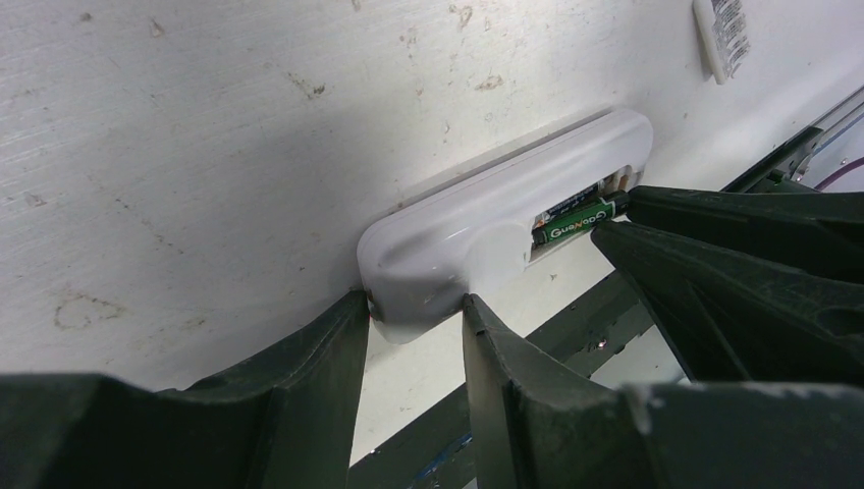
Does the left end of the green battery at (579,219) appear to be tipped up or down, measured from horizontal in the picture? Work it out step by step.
Ends: left (532,240); right (629,198)
Result: down
